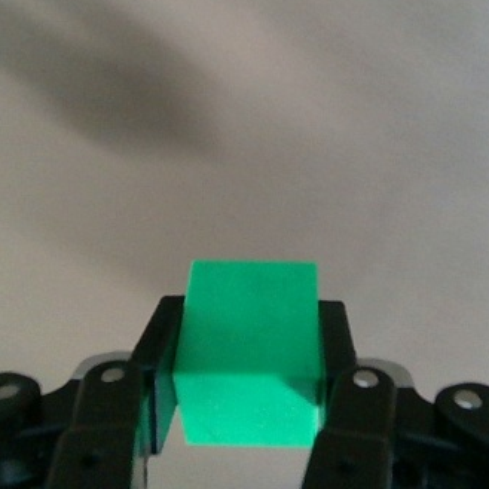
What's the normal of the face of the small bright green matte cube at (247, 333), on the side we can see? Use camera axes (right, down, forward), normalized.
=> [-0.01, -0.66, -0.75]
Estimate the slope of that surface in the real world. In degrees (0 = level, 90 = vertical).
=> 86°
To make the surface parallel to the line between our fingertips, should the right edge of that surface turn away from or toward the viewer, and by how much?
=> Turn it 3° toward the viewer
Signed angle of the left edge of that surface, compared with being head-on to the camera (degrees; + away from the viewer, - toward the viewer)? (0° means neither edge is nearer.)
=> 1
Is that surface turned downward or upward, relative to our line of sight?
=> Up
